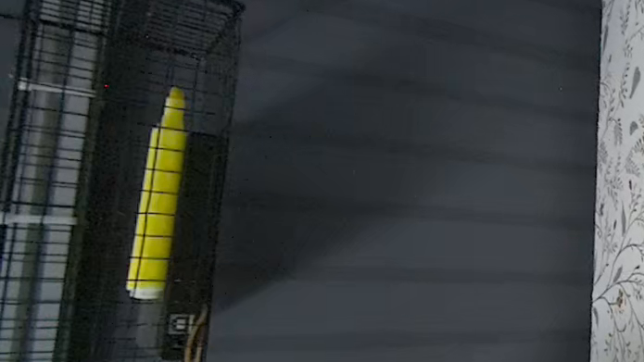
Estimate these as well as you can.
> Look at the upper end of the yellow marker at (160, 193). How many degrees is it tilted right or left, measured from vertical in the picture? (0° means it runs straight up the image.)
10° right
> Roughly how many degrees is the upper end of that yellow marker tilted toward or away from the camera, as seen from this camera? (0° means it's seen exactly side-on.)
6° away from the camera
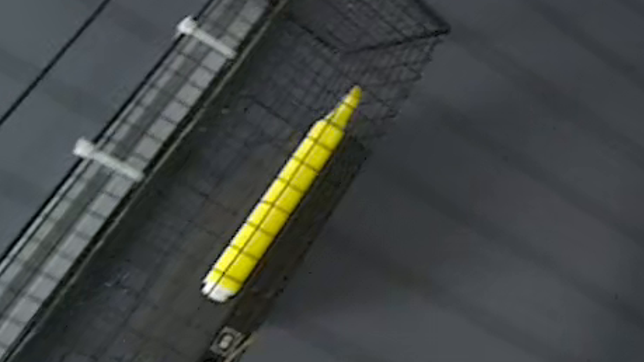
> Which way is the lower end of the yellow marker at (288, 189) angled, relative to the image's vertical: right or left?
left
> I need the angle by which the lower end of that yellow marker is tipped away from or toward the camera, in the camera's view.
12° toward the camera
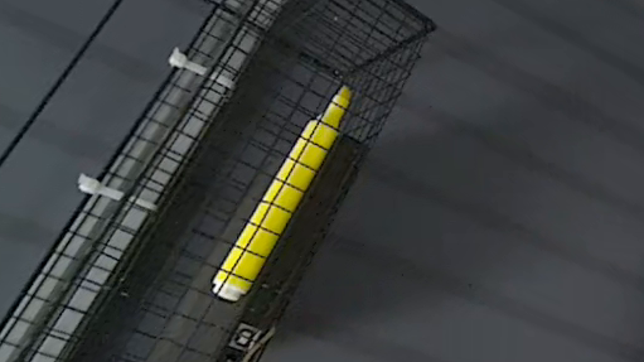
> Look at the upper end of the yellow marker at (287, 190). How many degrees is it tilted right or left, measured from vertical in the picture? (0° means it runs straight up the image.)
31° right
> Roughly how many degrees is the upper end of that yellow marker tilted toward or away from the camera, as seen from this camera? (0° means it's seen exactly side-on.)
15° away from the camera
